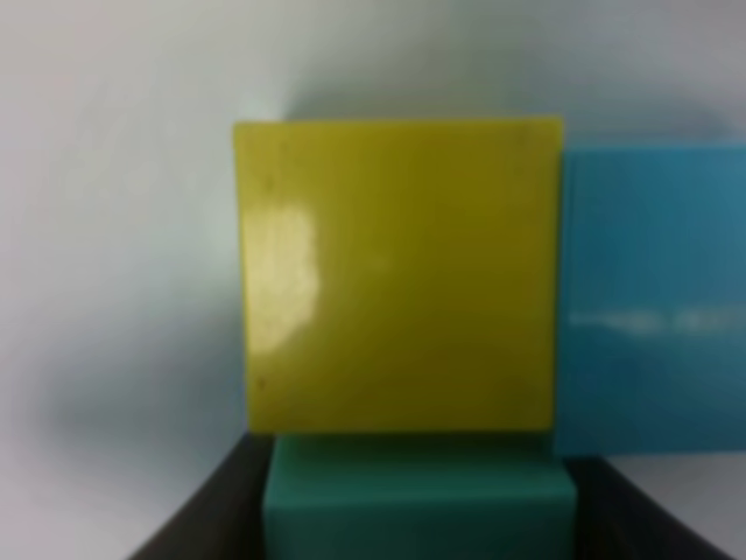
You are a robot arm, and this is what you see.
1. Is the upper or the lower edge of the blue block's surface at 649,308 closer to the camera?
the upper edge
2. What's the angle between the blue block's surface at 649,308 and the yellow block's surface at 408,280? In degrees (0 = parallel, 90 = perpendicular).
1 degree
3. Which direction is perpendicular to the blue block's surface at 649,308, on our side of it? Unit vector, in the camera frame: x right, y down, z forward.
x=-0.02, y=0.17, z=-0.98
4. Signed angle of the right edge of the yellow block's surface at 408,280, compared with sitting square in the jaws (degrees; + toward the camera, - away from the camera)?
2
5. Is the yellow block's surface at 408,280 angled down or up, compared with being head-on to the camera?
down
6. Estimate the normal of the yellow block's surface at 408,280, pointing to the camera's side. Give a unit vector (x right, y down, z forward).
x=-0.01, y=0.17, z=-0.99
